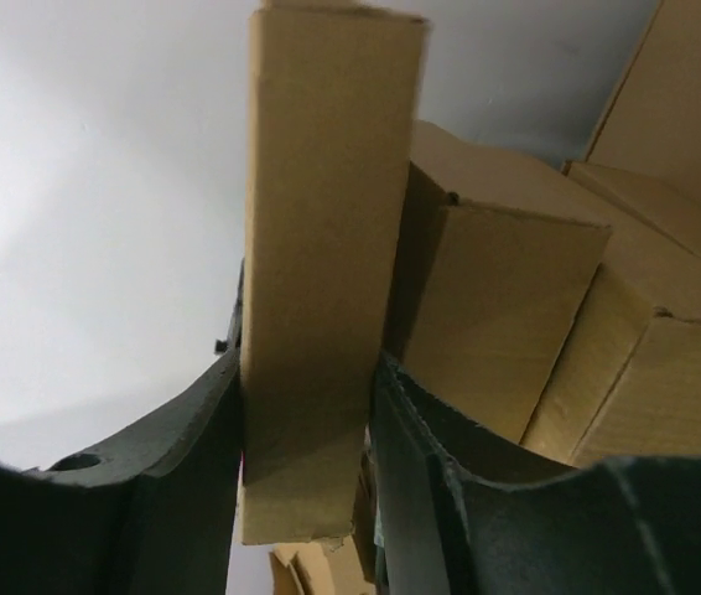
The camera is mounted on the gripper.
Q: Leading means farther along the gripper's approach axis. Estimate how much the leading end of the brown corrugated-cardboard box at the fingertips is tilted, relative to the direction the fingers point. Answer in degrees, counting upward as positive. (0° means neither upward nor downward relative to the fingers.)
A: 67
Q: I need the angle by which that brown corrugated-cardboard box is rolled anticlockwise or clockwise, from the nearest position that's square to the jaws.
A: 5 deg clockwise
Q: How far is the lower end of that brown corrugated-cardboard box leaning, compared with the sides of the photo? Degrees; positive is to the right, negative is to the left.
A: -5
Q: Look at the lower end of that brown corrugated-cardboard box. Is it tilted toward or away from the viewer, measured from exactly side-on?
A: away
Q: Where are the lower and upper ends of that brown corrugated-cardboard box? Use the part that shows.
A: (294, 547) and (341, 3)
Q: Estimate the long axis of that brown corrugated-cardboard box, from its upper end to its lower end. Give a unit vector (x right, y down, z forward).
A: x=-0.11, y=0.88, z=0.45
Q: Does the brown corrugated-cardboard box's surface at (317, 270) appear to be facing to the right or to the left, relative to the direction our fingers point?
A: right
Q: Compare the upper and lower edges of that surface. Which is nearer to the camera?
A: upper
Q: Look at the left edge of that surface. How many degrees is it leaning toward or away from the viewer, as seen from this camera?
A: 9 deg toward
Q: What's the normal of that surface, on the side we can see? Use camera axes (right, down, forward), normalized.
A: x=0.20, y=0.47, z=-0.86
